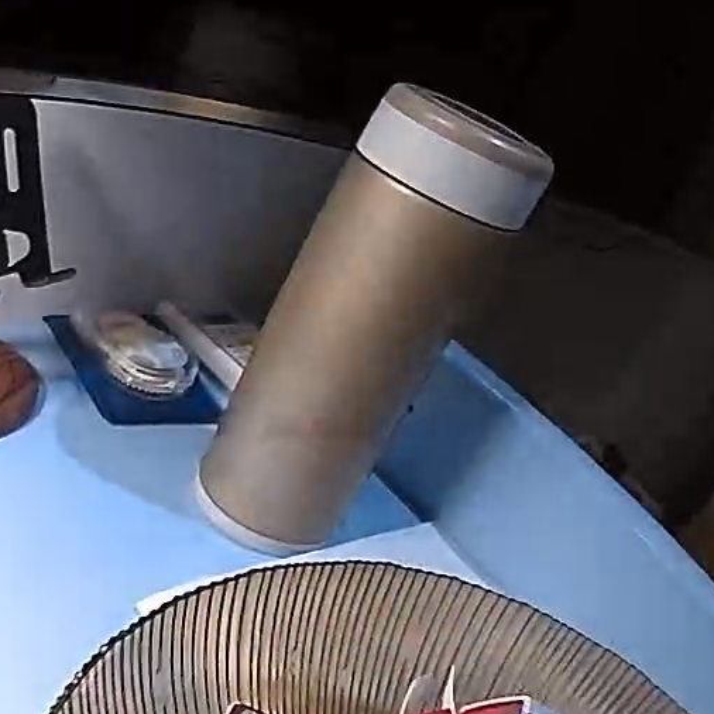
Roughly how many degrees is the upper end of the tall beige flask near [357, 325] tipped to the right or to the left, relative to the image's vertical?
29 deg right
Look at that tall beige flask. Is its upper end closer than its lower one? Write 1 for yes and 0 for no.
1
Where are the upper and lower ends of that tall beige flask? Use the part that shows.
[484, 113] and [240, 545]
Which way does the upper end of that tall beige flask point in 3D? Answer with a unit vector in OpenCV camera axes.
x=0.45, y=-0.81, z=-0.38
